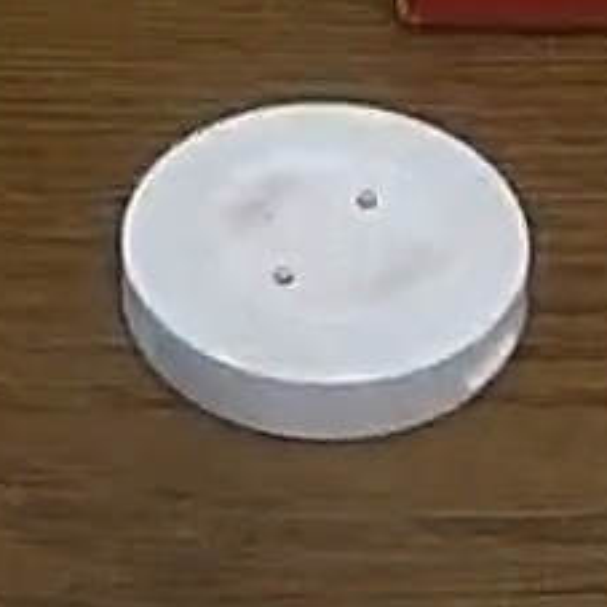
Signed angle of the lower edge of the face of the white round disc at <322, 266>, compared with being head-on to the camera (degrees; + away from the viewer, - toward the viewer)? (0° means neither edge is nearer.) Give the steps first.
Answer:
Normal (right, down, forward): (0.01, -0.67, -0.74)
Result: -44
